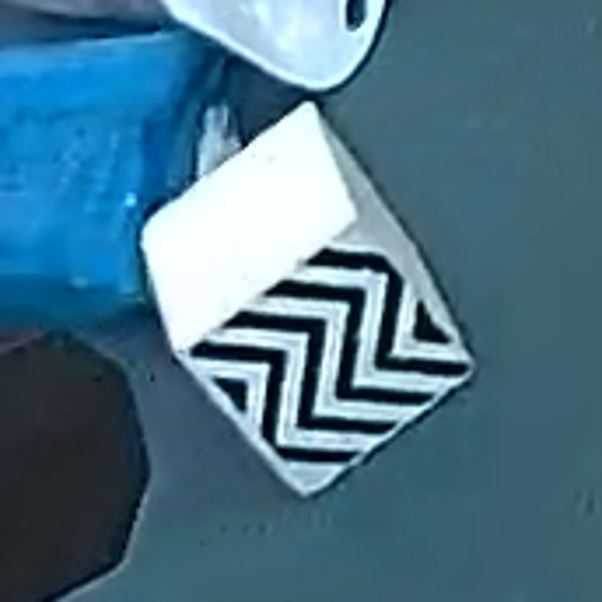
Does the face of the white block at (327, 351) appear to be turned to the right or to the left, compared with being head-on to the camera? Right.
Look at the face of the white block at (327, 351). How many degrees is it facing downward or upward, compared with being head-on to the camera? Down by 34 degrees.
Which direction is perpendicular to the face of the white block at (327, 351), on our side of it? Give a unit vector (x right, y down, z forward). [0.22, 0.52, -0.82]
